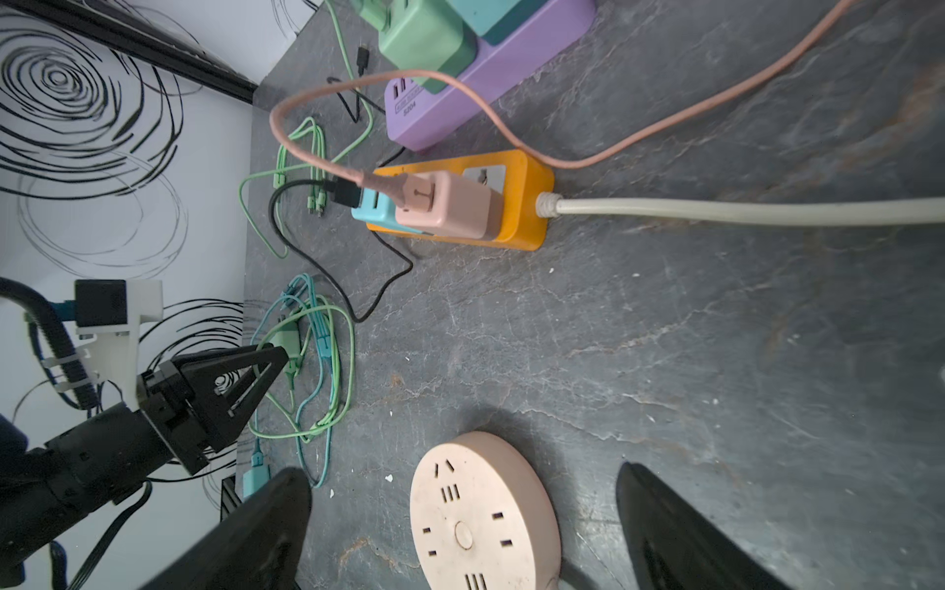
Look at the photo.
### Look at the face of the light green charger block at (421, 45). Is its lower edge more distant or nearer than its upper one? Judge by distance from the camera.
More distant.

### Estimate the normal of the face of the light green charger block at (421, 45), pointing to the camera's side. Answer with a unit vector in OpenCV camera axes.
(0.02, 0.97, -0.26)

